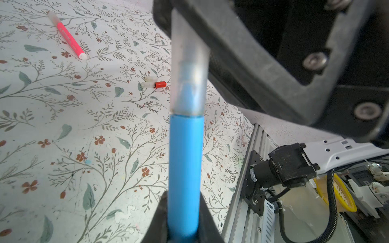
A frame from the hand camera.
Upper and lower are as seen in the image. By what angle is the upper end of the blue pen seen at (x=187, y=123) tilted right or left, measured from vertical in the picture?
Right by 1 deg
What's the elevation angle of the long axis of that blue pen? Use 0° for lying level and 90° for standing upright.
40 deg
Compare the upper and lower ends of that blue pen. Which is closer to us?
Upper
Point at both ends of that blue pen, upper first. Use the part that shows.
(x=188, y=9) and (x=185, y=242)
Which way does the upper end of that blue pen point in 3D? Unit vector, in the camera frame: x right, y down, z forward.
[0.02, -0.98, -0.17]
